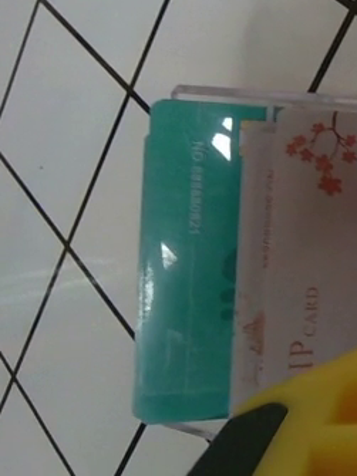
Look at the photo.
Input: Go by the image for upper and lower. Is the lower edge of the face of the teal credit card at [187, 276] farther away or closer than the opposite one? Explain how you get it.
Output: Normal (right, down, forward): x=-0.40, y=0.18, z=-0.90
Result: farther away
